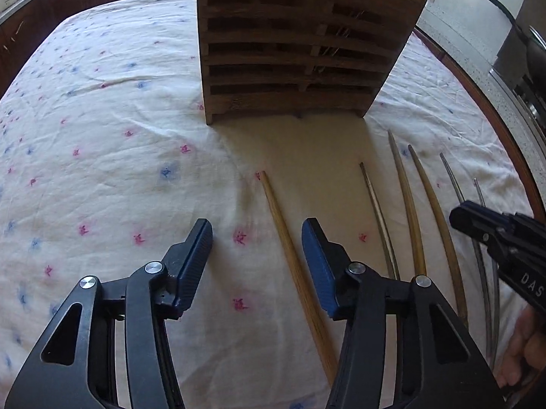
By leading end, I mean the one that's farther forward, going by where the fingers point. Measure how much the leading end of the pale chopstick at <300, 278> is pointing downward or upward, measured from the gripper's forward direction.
44° upward
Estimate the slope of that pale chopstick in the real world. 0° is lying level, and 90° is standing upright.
1°
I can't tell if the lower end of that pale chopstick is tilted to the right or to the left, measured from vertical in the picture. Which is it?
To the right
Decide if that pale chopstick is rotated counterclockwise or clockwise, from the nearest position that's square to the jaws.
Counterclockwise
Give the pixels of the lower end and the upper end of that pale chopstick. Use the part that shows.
<338, 383> and <261, 171>
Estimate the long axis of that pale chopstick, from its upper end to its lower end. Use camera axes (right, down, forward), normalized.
(0.33, 0.89, -0.31)
